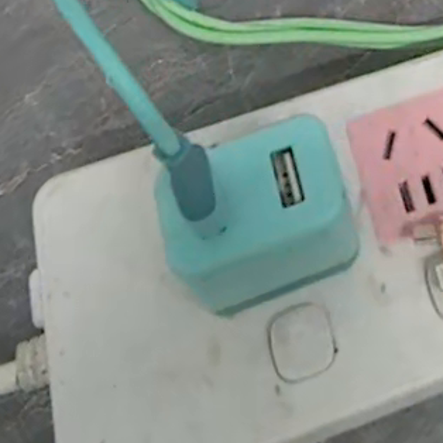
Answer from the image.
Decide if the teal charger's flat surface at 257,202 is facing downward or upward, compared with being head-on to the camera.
up
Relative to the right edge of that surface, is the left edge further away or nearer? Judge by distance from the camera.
further away
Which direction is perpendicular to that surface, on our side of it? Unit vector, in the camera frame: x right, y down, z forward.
(-0.17, -0.23, -0.96)
